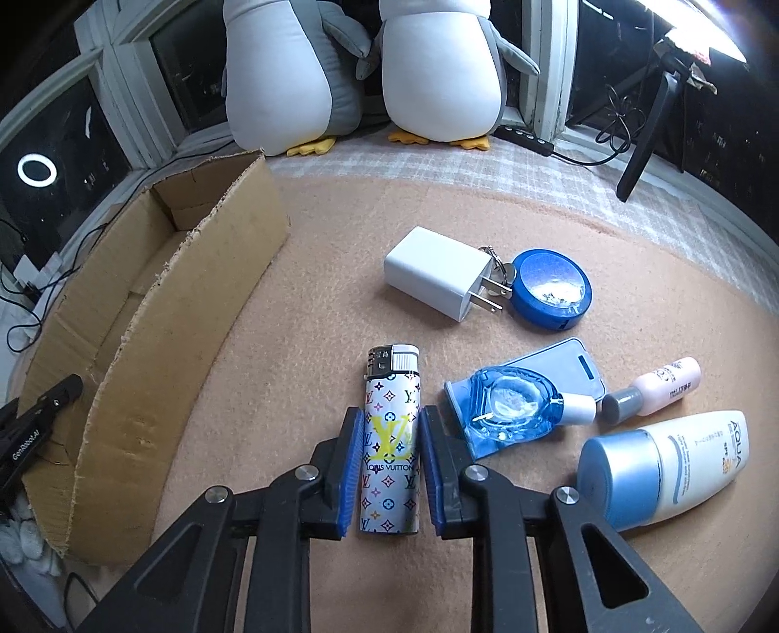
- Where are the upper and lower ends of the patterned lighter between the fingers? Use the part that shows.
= (392,344) and (390,534)
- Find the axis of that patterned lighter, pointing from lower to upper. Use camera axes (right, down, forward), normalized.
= (0.01, -0.88, 0.47)
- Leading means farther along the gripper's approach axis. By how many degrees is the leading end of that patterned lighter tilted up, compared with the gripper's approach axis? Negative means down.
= 52
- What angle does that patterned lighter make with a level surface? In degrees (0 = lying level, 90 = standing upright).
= 6°
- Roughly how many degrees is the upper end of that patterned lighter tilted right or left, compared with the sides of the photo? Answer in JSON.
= {"direction": "right", "degrees": 1}
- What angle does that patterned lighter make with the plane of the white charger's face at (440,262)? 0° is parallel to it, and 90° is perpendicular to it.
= 6°
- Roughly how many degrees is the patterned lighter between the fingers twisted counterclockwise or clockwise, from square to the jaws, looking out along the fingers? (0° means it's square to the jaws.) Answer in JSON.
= {"direction": "clockwise", "degrees": 1}
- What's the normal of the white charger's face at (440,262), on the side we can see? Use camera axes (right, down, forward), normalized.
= (-0.14, -0.55, -0.82)
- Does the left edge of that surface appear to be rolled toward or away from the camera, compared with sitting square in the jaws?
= away
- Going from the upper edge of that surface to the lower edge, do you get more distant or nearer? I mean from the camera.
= nearer
